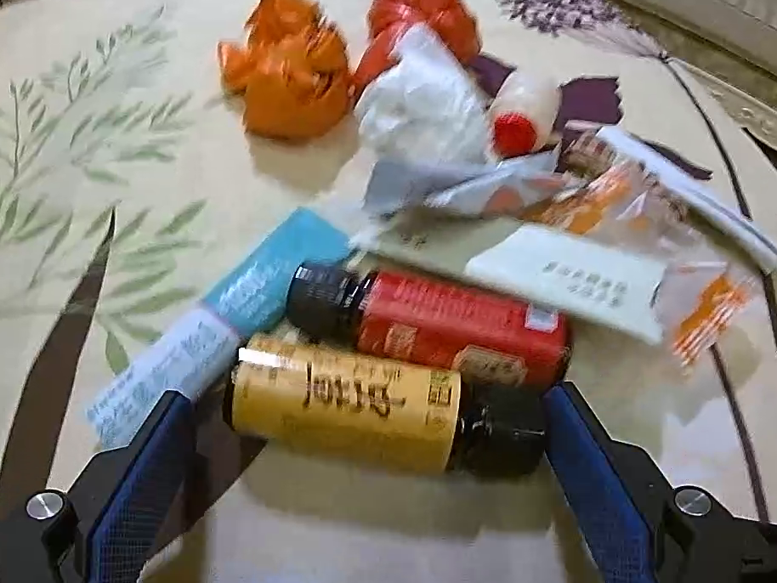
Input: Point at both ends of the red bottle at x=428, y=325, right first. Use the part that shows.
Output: x=569, y=354 and x=287, y=293
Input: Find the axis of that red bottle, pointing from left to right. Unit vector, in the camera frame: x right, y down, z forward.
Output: (0.96, 0.20, -0.17)
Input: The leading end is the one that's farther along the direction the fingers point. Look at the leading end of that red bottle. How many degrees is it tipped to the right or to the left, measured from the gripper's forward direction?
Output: 74° left
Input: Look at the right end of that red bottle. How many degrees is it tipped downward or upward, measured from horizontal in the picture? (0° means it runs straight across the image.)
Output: 12° down
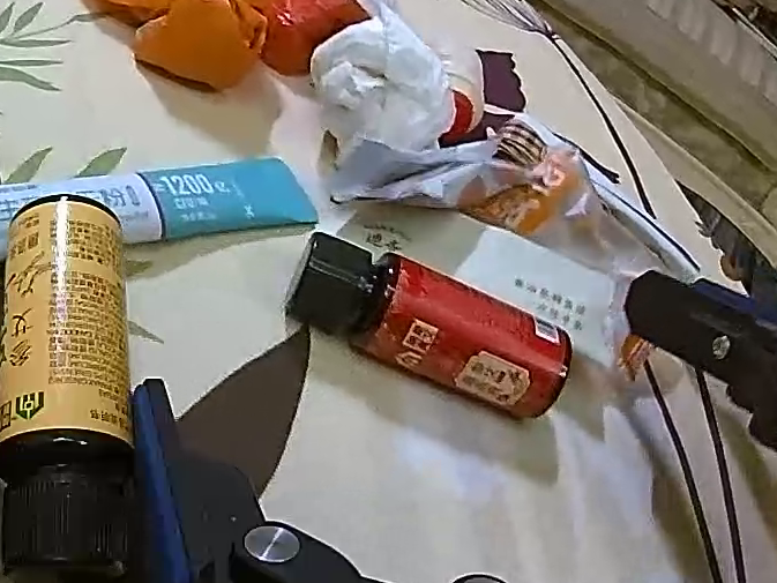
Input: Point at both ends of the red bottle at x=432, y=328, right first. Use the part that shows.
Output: x=563, y=385 and x=298, y=271
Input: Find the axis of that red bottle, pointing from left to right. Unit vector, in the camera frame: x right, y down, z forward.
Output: (0.90, 0.37, 0.23)
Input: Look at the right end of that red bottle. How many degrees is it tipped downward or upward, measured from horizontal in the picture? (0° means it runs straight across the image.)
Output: 23° down
